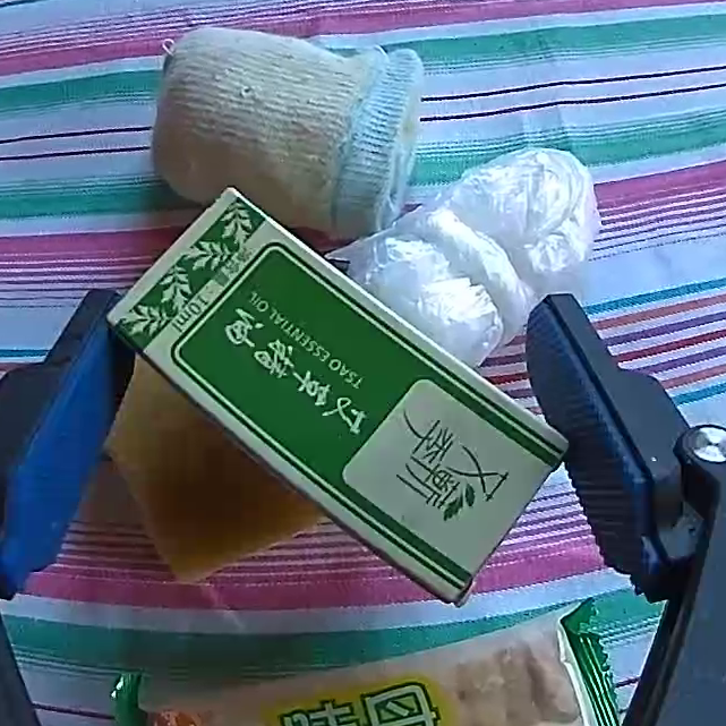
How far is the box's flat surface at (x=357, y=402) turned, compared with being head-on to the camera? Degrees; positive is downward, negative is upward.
-8
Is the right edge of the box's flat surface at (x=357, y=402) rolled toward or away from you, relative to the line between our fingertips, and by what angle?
5° away
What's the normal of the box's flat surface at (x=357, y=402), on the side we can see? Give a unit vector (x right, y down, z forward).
(0.14, -0.19, -0.97)
